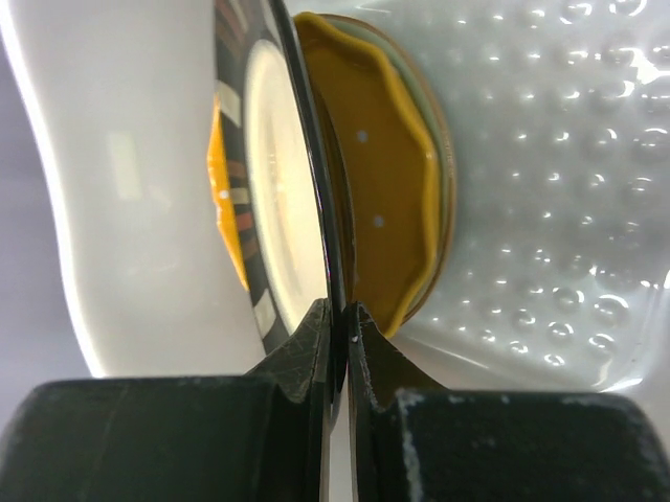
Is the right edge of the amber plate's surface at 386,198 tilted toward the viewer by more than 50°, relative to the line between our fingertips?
no

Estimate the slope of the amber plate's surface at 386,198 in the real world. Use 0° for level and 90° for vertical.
9°

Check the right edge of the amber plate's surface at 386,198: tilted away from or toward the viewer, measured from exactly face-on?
toward the viewer

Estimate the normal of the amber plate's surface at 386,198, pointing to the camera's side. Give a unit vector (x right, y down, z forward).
[-0.60, 0.15, -0.79]

